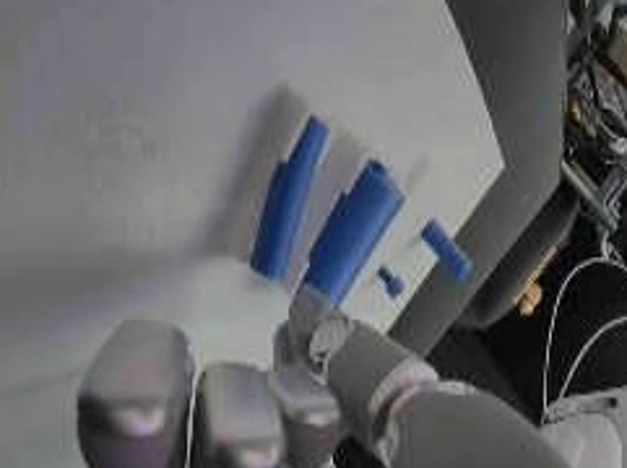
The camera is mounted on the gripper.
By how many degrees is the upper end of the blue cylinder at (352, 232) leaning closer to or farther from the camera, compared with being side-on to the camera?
Closer by 16 degrees

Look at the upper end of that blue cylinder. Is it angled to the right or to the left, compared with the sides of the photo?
Right

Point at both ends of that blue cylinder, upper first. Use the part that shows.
(391, 175) and (315, 291)

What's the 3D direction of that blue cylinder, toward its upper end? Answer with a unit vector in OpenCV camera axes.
x=0.55, y=-0.77, z=-0.33

